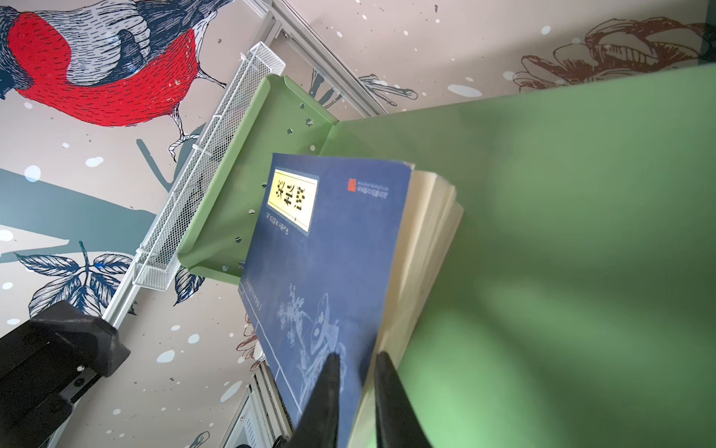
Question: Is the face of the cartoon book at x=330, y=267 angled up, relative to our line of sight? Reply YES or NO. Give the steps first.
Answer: Normal (right, down, forward): (-0.79, -0.18, -0.59)
Result: YES

